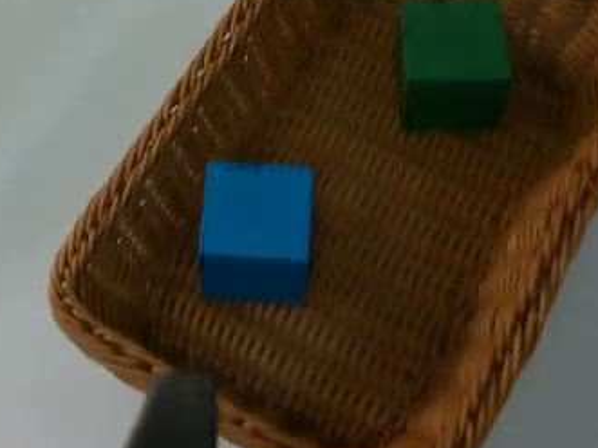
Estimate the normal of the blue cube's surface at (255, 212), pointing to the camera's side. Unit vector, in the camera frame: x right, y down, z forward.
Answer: [0.03, -0.45, -0.89]
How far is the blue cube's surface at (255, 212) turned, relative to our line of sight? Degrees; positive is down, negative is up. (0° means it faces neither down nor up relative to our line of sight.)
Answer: -27
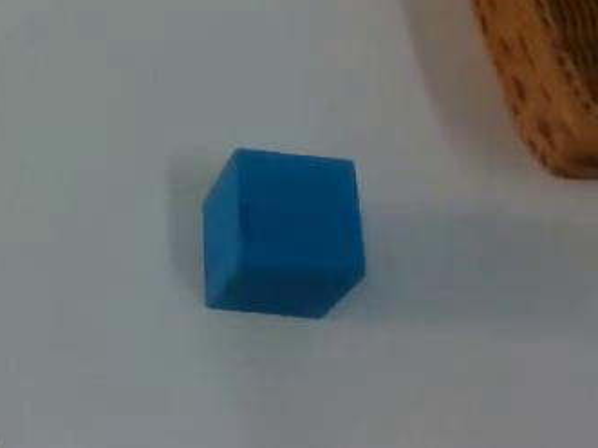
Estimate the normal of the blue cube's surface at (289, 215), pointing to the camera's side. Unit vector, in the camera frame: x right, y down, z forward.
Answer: [0.33, -0.44, -0.83]
